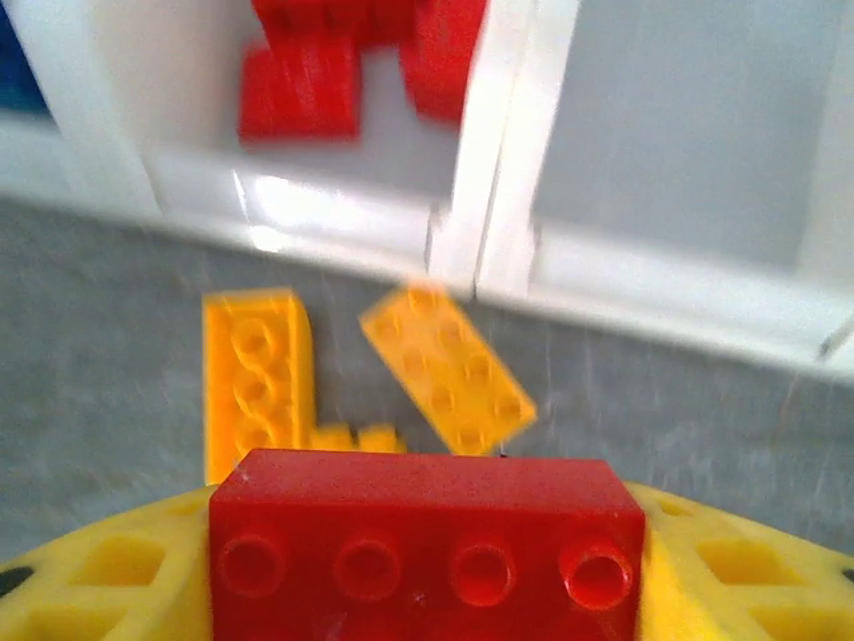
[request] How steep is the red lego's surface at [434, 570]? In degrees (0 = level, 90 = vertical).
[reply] 8°
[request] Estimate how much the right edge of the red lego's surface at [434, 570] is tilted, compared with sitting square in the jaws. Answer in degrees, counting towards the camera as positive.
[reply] -2
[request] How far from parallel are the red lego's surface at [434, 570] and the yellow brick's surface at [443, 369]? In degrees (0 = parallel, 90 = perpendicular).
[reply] 9°
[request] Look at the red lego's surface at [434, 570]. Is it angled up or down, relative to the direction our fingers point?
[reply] Up
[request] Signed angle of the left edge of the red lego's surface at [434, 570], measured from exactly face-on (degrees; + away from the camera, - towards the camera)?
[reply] -2
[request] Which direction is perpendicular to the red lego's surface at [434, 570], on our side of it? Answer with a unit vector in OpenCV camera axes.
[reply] (0.02, 0.01, -1.00)
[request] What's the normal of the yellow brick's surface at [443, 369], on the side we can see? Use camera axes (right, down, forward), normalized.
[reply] (-0.11, -0.09, -0.99)
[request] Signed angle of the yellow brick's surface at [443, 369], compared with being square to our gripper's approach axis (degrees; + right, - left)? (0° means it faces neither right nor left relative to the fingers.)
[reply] -6
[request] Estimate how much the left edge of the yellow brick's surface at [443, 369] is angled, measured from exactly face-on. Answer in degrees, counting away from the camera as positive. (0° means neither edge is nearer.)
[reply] 4
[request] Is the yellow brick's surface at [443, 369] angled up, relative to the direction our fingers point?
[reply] Yep
